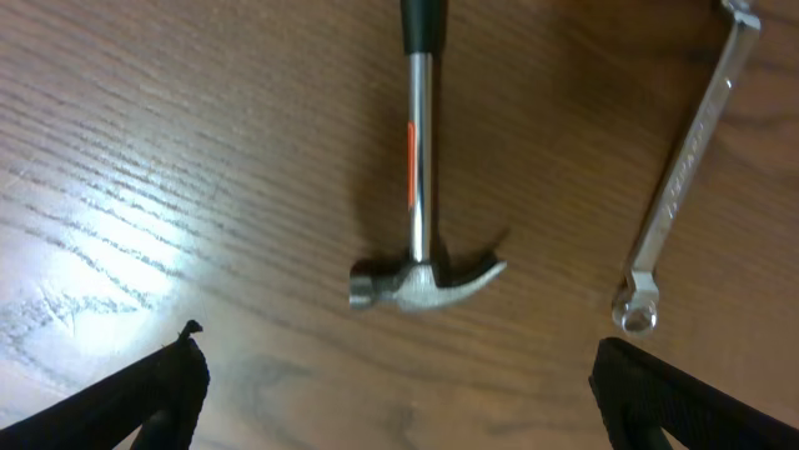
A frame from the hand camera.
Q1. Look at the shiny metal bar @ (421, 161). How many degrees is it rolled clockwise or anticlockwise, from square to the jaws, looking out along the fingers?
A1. 1 deg anticlockwise

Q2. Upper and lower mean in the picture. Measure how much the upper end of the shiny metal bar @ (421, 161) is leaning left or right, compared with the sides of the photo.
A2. 0 deg

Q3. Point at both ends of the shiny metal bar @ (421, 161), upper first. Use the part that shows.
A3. (421, 53) and (421, 261)

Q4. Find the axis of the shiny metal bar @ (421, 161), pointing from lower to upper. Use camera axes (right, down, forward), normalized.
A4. [-0.01, -0.97, -0.23]

